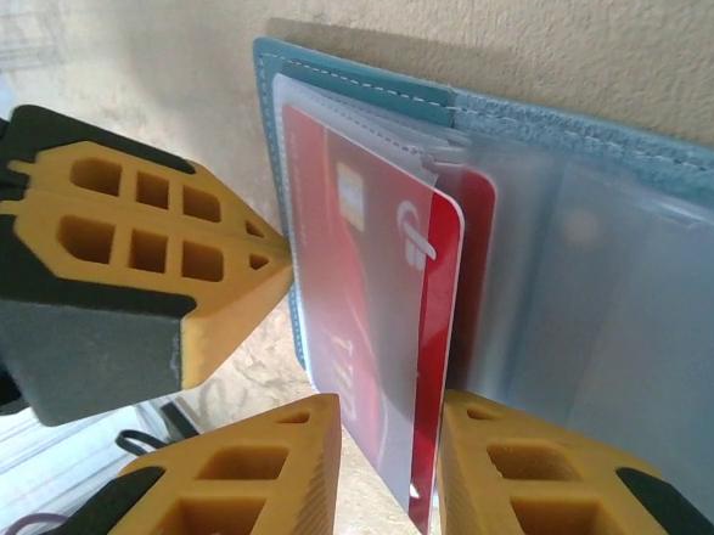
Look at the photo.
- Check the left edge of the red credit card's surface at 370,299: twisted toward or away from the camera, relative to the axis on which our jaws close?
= Away
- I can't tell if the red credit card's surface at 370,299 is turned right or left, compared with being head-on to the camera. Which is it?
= Left
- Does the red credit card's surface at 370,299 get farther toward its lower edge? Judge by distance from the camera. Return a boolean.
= True
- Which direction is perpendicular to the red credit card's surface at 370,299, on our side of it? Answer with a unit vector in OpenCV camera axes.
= (-0.83, 0.33, -0.44)
